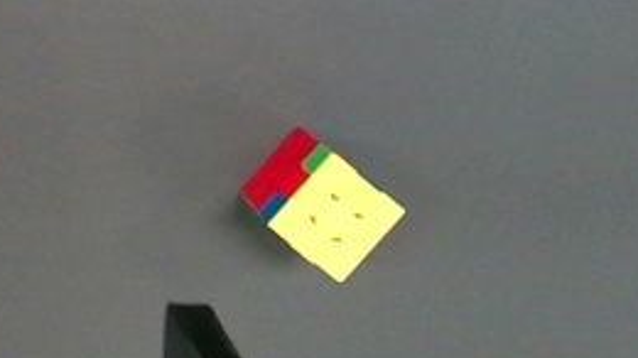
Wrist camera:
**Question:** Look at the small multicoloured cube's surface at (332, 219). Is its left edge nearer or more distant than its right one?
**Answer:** Nearer.

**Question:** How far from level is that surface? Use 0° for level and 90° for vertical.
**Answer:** 3°.

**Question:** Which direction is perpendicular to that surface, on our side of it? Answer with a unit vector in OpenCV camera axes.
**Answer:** [0.30, 0.31, -0.90]

